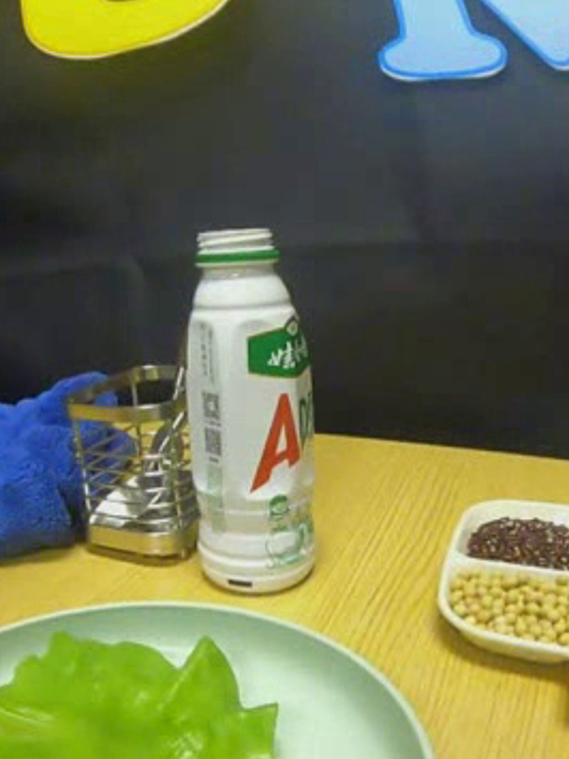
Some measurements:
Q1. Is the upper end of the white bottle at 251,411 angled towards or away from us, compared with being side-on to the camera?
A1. Towards us

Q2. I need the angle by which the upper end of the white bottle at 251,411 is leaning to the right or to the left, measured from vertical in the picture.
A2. 2° to the left

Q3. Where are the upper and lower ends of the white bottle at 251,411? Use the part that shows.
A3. 242,230 and 253,593

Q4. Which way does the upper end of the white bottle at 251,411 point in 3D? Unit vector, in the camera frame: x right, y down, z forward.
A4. x=-0.01, y=-0.99, z=-0.16

